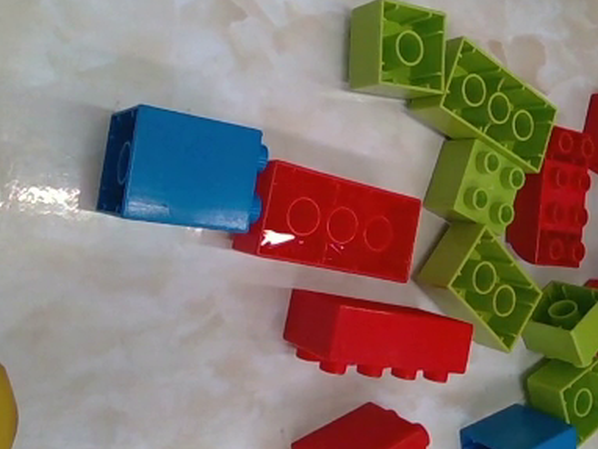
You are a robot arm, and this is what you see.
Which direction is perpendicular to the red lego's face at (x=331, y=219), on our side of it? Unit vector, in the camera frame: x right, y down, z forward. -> (0.50, 0.17, -0.85)
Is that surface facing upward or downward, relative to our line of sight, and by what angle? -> 11 deg down.
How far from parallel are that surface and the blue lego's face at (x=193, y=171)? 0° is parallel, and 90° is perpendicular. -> 7 deg.
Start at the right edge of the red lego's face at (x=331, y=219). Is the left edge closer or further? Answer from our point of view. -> Closer.
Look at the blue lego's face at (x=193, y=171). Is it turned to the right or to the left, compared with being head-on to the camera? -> Right.
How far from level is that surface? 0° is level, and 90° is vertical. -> 1 deg.
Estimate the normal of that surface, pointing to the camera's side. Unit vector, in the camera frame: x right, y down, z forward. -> (0.50, 0.05, -0.86)
